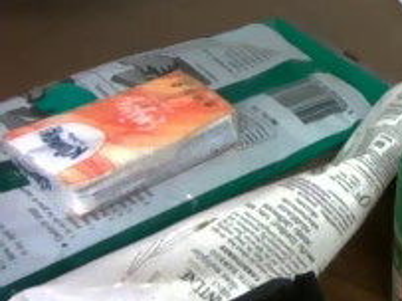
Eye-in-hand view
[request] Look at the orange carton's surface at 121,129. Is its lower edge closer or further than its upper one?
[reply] closer
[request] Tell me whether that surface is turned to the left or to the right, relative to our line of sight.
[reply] to the left
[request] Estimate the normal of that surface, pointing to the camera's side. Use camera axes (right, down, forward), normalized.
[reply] [-0.15, -0.76, -0.63]
